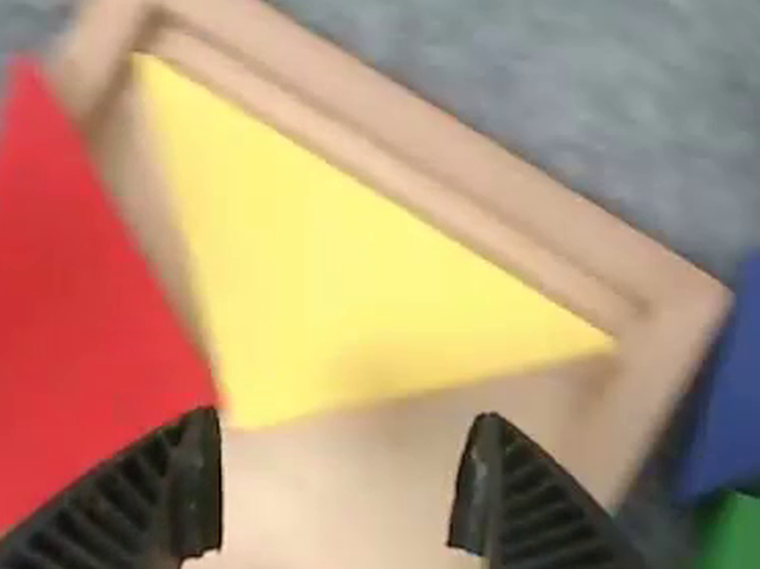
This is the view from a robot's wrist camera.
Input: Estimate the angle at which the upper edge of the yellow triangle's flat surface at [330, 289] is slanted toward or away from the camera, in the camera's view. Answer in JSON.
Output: {"direction": "toward", "degrees": 1}
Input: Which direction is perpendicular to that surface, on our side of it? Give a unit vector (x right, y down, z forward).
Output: [0.02, 0.00, -1.00]
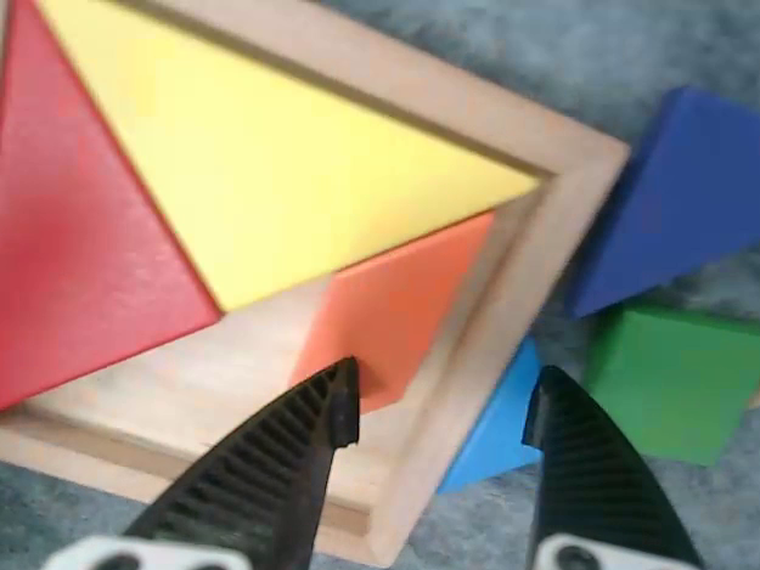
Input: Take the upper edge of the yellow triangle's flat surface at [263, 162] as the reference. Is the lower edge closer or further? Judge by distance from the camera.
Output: further
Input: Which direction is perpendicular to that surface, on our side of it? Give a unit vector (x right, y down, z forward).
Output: [-0.05, 0.38, -0.92]
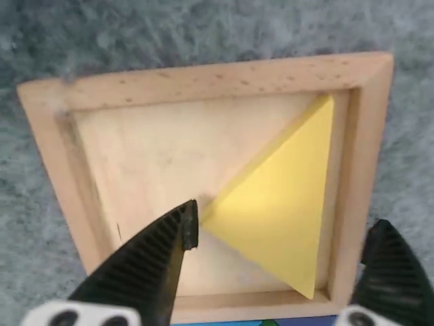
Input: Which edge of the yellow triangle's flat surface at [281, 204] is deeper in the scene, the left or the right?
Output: right
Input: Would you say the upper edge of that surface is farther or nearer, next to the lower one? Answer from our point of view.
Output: nearer
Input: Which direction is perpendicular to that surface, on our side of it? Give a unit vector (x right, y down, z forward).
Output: [0.08, 0.42, -0.91]
